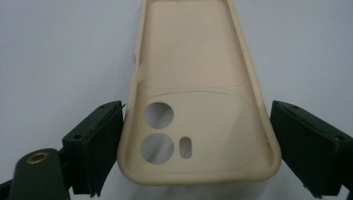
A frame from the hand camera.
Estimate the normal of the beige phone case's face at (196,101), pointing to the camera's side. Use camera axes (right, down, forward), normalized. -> [-0.02, -0.54, -0.84]
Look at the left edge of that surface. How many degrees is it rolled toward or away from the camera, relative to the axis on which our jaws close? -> away from the camera by 1 deg
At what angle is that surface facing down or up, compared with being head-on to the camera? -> up by 32 deg
